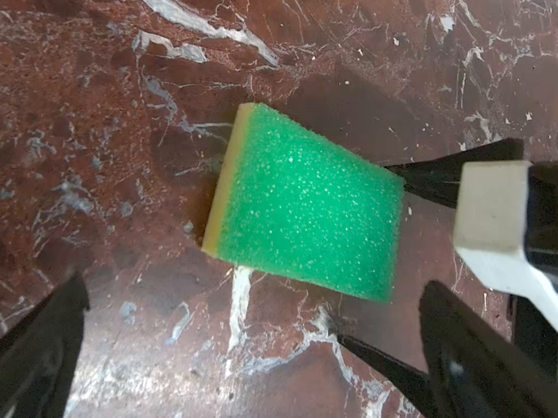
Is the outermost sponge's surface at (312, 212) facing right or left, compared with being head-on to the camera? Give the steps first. Normal (right, down, forward): [0.58, 0.12, -0.81]
Result: right
